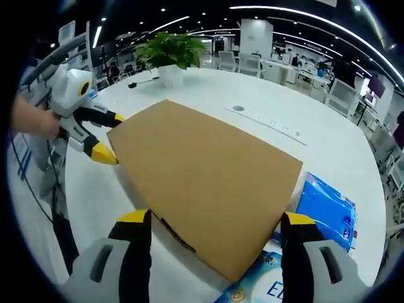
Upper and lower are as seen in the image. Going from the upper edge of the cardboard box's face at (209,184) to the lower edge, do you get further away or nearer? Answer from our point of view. nearer
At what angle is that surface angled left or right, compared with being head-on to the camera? left by 3 degrees
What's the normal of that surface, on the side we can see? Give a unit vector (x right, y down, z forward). x=-0.08, y=-0.71, z=-0.70
